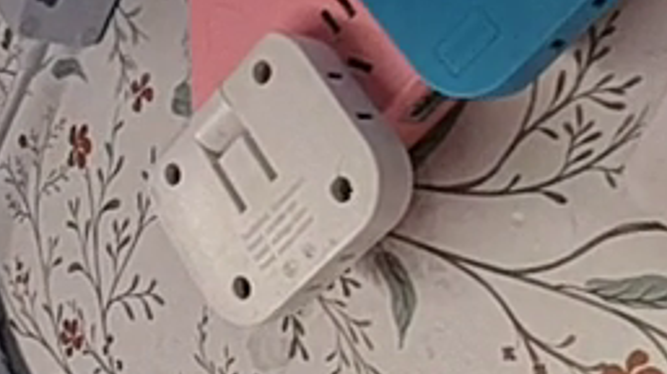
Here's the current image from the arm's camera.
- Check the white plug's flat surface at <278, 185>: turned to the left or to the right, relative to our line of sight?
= To the left
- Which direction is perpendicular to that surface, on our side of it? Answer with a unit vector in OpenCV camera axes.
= (-0.57, 0.05, -0.82)
